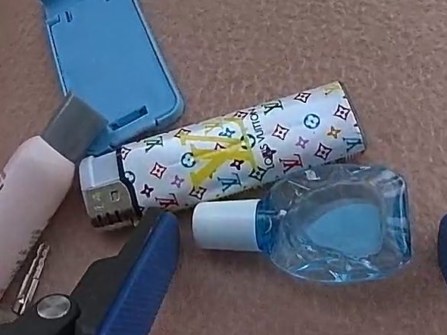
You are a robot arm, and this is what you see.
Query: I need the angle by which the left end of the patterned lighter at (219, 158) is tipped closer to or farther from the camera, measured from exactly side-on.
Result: 6 degrees farther from the camera.
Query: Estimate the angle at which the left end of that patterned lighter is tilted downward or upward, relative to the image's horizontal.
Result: 18 degrees downward.
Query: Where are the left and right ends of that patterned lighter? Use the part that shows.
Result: (83, 200) and (356, 113)
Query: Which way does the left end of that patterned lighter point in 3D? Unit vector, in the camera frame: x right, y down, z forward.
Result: x=-0.95, y=0.30, z=0.09
